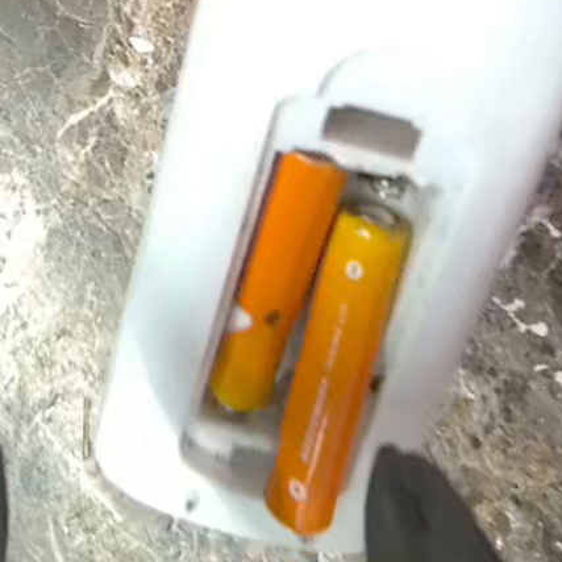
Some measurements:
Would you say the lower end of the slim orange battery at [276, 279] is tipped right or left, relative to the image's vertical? Left
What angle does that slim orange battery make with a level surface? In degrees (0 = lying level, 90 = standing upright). 28 degrees
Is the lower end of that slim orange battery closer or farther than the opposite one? Farther
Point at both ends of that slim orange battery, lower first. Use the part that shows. [232, 411] and [317, 155]
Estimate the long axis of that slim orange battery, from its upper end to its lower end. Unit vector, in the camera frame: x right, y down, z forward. x=-0.28, y=0.73, z=0.63
